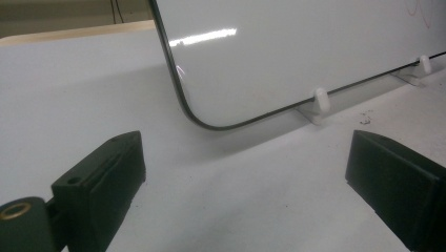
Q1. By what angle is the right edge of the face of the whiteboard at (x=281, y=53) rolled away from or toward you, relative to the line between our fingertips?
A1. 23° away.

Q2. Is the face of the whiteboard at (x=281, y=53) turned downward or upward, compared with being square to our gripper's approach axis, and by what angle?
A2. 16° up.

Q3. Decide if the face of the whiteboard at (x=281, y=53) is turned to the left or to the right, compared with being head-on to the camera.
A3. Right.

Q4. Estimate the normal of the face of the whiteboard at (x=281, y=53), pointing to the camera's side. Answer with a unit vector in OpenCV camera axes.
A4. [0.39, 0.02, -0.92]

